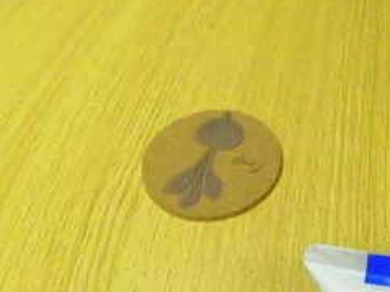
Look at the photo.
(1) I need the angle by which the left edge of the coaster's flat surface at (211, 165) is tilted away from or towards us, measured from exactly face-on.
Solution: away from us by 10 degrees
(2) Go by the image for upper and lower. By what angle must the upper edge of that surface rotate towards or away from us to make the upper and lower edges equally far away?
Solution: turn it towards us by 38 degrees
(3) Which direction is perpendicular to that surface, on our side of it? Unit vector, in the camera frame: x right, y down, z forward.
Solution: [-0.16, -0.64, -0.75]
